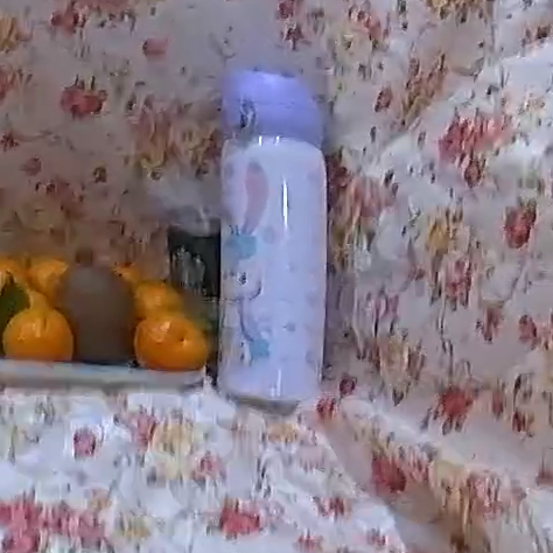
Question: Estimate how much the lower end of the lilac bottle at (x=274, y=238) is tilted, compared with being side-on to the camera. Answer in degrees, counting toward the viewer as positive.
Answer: 6

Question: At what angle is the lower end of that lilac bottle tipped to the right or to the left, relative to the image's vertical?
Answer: 0°.

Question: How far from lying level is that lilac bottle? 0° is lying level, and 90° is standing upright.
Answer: 67°.

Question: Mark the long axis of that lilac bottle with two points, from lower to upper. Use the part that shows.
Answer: (x=267, y=406) and (x=269, y=71)

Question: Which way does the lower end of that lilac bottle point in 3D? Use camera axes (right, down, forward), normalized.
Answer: [-0.07, 1.00, -0.05]

